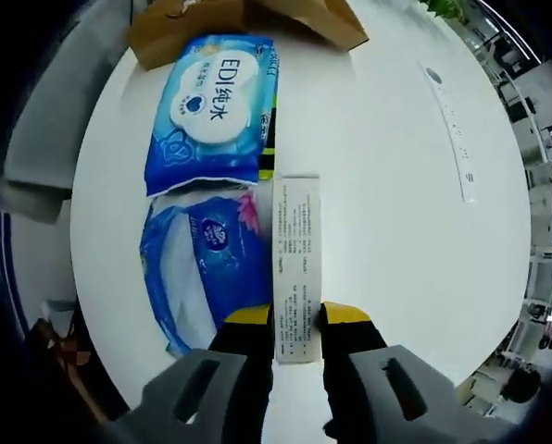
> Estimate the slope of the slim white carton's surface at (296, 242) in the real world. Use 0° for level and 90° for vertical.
7 degrees
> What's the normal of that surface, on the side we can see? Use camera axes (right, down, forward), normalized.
(-0.07, -0.09, -0.99)
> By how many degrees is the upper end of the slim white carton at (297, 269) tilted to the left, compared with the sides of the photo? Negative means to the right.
-1
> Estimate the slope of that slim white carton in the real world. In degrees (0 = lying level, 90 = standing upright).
3 degrees
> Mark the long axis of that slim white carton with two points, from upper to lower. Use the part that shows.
(298, 173) and (295, 364)
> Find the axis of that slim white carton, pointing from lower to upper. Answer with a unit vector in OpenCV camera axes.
(0.03, -0.99, 0.10)
